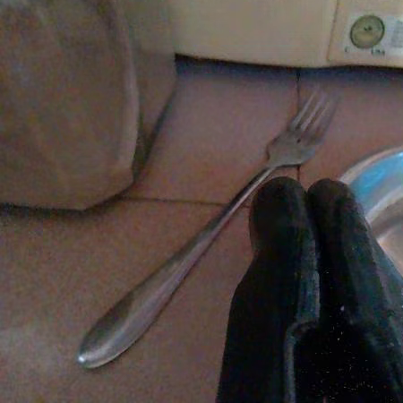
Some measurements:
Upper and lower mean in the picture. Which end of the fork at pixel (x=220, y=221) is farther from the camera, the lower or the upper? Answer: upper
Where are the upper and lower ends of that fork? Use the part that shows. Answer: (x=334, y=100) and (x=83, y=367)
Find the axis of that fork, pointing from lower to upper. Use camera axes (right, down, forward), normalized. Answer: [0.64, -0.64, 0.42]
